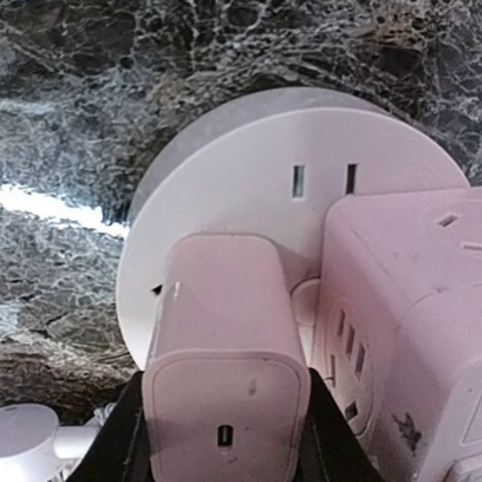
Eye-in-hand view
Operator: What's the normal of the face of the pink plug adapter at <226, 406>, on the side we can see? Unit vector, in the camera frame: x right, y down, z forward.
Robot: [0.04, 0.43, -0.90]
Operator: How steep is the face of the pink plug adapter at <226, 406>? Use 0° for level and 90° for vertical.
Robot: 5°
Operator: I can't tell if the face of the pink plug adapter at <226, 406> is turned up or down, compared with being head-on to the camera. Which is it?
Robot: down
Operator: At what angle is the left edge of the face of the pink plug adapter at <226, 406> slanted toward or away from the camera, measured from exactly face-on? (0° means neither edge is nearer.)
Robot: toward by 1°
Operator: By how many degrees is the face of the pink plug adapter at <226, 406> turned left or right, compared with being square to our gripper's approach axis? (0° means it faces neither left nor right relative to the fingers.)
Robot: right by 1°
